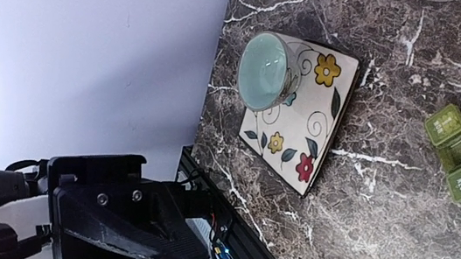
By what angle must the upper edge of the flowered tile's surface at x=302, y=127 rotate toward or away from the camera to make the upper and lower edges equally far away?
Turn it toward the camera by 10 degrees.

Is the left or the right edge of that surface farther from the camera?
Left.

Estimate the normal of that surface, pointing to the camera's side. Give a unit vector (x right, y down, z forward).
[-0.85, -0.11, -0.52]

